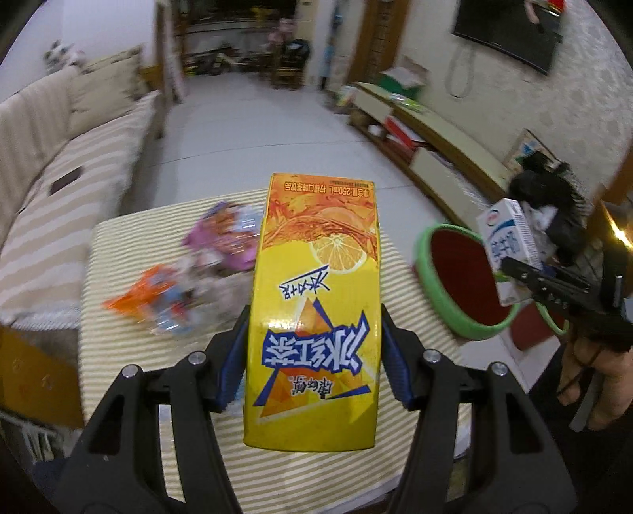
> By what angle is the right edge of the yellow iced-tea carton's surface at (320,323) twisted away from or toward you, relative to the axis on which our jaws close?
2° away from me.
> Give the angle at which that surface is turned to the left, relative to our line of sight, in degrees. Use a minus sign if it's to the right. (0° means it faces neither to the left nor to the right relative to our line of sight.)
-4
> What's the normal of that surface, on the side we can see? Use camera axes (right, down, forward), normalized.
[0.06, -0.38, -0.92]
